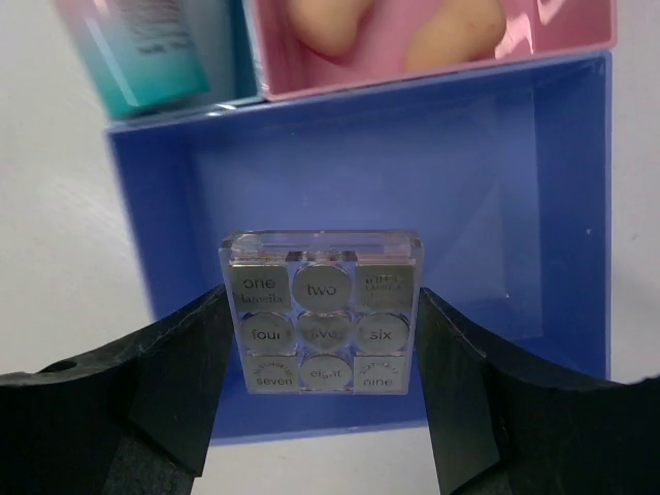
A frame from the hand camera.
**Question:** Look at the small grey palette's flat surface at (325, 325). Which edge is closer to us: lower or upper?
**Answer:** Upper

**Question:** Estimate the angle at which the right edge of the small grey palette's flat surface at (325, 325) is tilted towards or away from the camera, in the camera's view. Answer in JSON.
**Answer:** {"direction": "towards", "degrees": 4}

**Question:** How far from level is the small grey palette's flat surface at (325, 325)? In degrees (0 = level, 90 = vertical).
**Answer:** 18°

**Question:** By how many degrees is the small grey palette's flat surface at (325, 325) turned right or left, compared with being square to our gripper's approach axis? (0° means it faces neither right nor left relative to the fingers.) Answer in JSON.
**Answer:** {"direction": "left", "degrees": 1}

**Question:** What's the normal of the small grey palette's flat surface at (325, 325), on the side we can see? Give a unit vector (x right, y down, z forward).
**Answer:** (-0.05, 0.51, -0.86)

